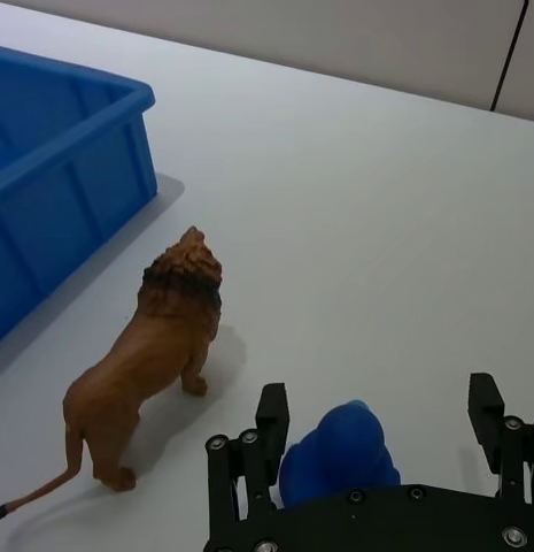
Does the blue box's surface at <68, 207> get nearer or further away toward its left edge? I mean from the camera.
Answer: Nearer
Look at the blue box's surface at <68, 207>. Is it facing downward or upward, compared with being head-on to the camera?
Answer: Down
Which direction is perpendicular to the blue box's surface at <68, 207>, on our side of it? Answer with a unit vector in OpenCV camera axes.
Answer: [0.93, 0.30, -0.23]
